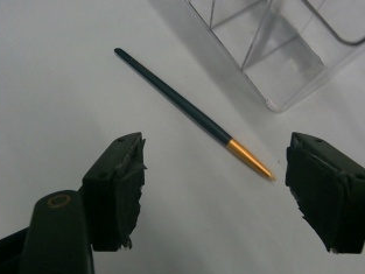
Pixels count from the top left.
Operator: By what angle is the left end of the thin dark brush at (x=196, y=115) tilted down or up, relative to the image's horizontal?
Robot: 39° up
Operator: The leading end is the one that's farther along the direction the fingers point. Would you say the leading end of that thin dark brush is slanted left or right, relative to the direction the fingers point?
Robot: left
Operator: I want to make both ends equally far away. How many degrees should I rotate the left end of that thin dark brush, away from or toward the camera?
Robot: turn it 13° toward the camera
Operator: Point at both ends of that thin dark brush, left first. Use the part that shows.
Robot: (x=115, y=48) and (x=274, y=179)
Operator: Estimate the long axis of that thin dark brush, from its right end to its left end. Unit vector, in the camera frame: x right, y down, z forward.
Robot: [-0.75, -0.64, 0.18]
